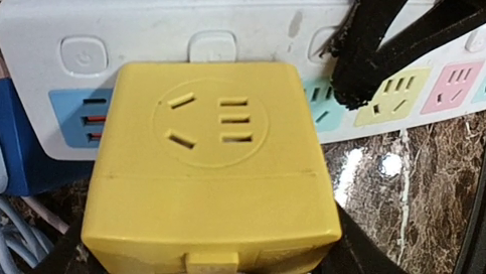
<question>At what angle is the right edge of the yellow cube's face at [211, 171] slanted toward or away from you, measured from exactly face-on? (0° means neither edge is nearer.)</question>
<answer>1 degree away</answer>
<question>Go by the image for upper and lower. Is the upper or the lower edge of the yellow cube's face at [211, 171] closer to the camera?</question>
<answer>lower</answer>
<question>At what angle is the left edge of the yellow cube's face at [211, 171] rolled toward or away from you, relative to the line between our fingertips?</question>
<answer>2 degrees toward</answer>
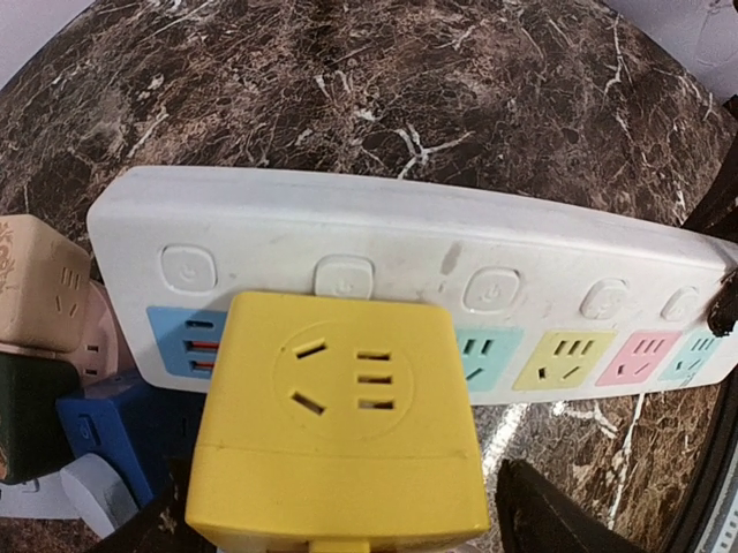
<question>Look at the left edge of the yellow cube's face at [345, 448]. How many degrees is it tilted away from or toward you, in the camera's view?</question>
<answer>8 degrees toward</answer>
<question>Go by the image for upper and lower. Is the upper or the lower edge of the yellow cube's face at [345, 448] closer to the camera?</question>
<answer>lower</answer>
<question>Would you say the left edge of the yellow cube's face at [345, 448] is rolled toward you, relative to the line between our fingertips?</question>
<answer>yes</answer>
